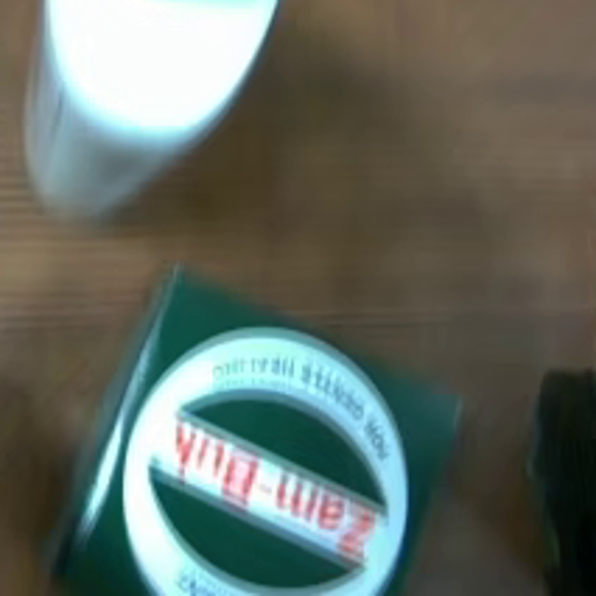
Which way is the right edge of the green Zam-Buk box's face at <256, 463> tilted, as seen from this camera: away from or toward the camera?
Away
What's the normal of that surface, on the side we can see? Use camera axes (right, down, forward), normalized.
[0.33, -0.04, -0.94]
